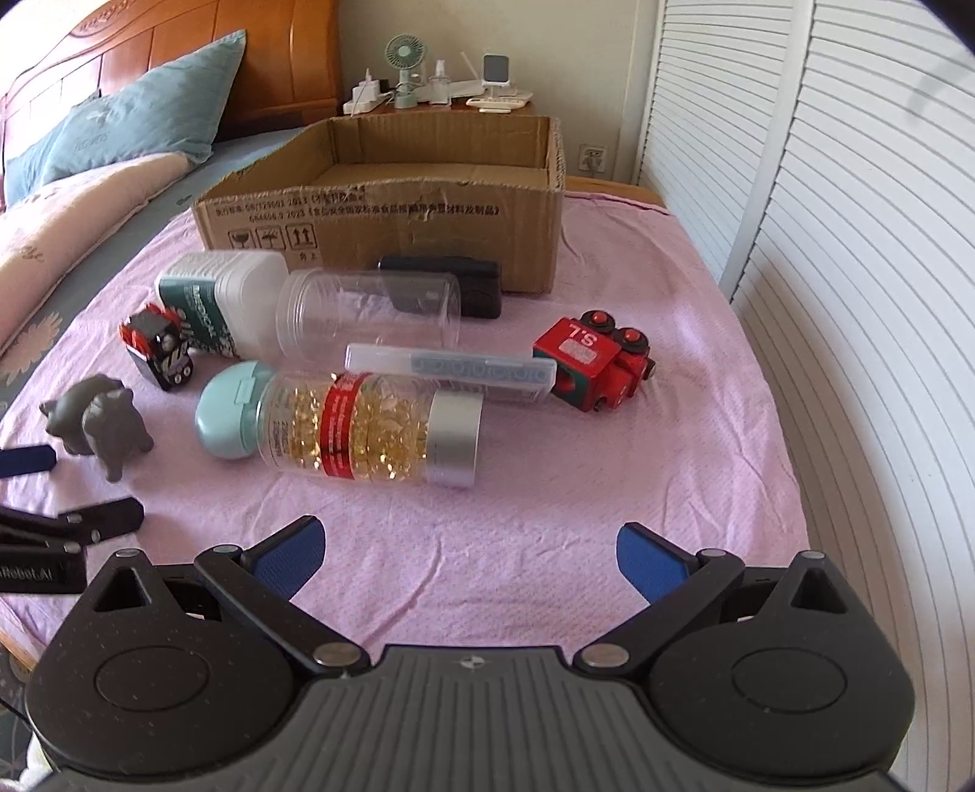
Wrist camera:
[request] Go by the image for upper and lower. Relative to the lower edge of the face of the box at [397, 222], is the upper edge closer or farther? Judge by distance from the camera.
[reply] closer
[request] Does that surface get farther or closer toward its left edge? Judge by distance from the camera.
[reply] farther
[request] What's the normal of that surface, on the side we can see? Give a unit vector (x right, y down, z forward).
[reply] [-0.09, 0.72, -0.68]
